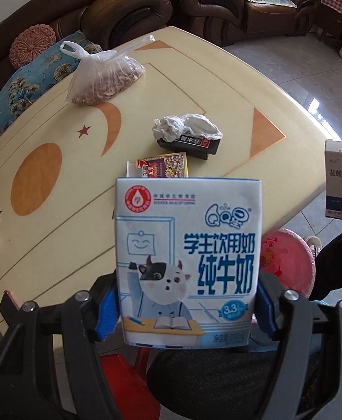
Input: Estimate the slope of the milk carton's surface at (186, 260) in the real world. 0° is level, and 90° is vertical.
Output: 18 degrees
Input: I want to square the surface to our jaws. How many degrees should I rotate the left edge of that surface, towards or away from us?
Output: turn it away from us by 1 degree
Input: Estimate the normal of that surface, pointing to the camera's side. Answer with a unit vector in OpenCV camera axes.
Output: (-0.06, 0.01, -1.00)
